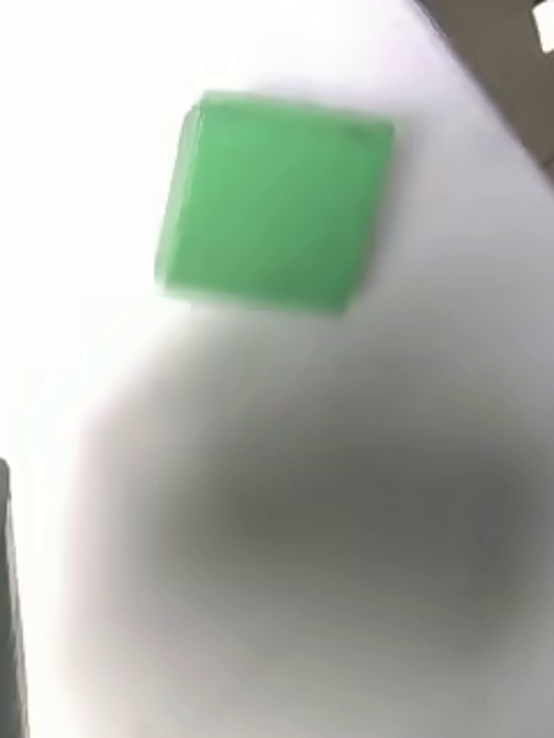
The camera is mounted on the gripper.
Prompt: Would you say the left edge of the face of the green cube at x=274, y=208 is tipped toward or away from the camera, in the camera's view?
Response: Toward

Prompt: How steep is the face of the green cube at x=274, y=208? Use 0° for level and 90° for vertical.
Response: 2 degrees

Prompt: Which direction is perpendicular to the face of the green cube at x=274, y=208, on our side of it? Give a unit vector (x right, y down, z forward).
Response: (0.22, 0.14, -0.97)

